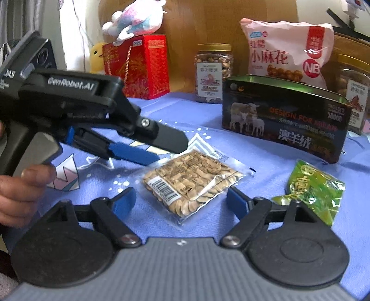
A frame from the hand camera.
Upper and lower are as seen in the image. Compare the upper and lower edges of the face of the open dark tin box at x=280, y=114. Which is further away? lower
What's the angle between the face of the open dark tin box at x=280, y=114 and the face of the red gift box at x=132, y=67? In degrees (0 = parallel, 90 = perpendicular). 14 deg
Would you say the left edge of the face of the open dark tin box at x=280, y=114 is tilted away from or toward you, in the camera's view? away
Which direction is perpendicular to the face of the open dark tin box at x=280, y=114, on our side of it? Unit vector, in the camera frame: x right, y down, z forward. [-0.68, 0.39, -0.62]
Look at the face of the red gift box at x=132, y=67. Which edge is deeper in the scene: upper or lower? lower
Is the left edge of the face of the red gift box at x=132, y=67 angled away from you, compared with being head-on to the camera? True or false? true
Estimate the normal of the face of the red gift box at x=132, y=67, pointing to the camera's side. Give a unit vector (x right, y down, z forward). [-0.48, 0.49, -0.73]
